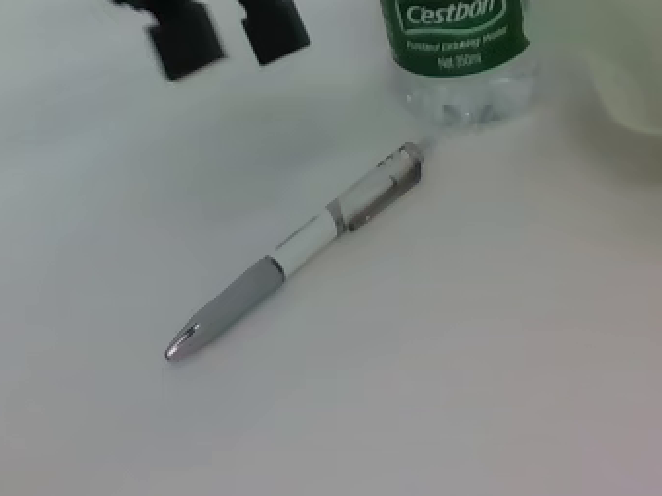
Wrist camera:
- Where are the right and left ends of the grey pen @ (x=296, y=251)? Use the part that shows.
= (x=427, y=147) and (x=166, y=356)
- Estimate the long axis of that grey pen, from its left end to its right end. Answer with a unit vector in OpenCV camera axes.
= x=0.70, y=-0.57, z=0.44
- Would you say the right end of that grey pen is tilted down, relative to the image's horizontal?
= no
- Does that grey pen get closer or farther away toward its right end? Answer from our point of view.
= farther away
